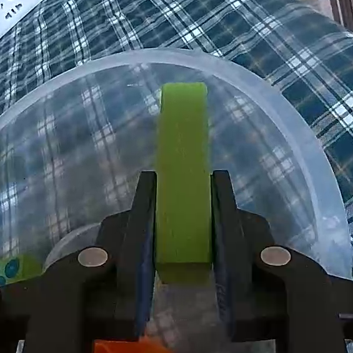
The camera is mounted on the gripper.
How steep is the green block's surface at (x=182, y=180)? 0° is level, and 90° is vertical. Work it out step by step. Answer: Normal (right, down, forward): [-0.05, -0.47, -0.88]
Up: [-0.45, -0.46, -0.77]
Result: 24 degrees
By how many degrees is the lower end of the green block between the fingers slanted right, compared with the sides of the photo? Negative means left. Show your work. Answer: Ends: lower (x=183, y=284); upper (x=183, y=83)
Result: 0
